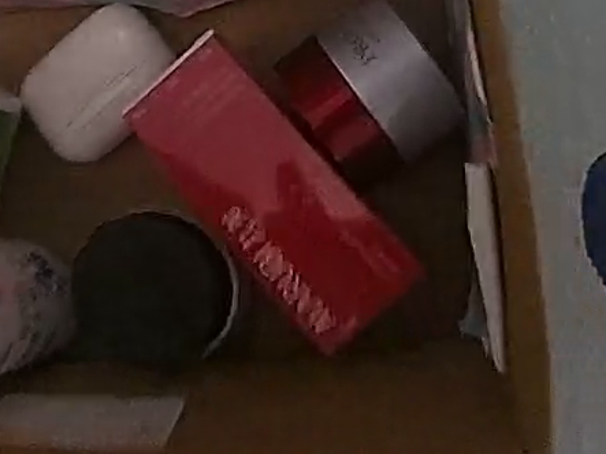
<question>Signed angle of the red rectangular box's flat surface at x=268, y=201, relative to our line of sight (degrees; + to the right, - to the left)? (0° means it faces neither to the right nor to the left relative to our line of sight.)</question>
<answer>-10</answer>
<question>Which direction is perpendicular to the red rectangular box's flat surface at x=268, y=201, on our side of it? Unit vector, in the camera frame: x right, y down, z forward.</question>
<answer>[-0.13, 0.10, -0.99]</answer>
